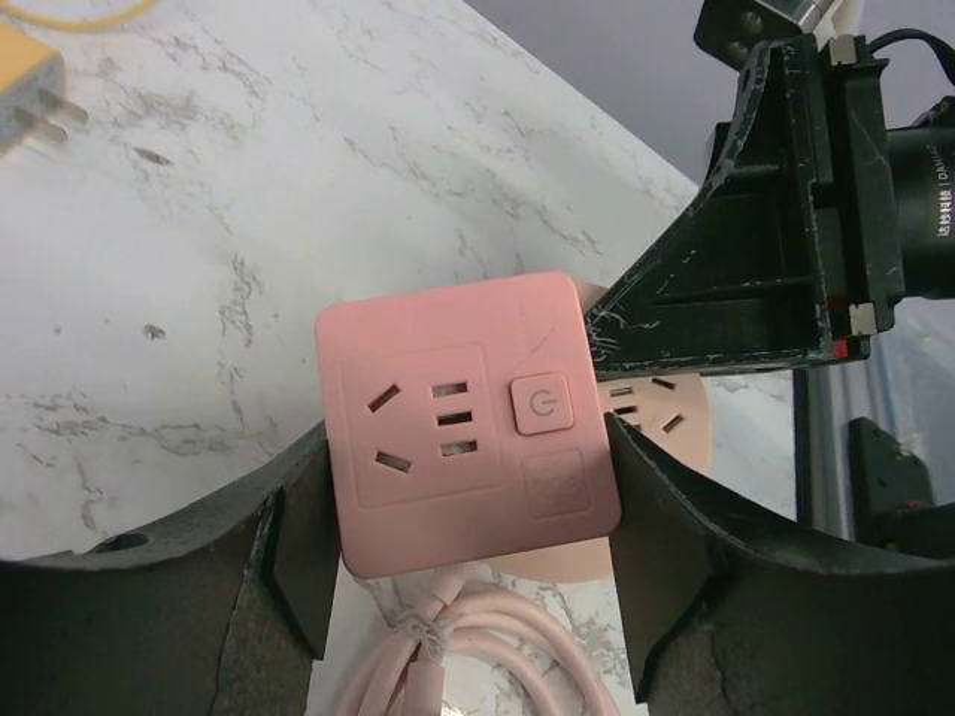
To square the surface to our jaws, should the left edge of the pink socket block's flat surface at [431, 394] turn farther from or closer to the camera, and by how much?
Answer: turn it farther from the camera by 2 degrees
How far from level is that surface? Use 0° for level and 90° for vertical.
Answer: 33 degrees
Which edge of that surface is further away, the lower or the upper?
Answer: the upper edge
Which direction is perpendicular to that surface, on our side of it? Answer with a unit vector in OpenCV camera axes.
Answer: [0.01, -0.20, -0.98]
